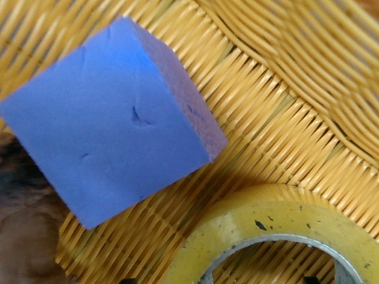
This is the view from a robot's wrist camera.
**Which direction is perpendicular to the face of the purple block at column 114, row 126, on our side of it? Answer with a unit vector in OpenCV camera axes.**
x=-0.19, y=0.04, z=-0.98

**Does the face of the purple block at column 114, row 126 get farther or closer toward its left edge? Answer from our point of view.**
Farther.

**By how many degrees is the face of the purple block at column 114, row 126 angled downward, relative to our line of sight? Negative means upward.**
0

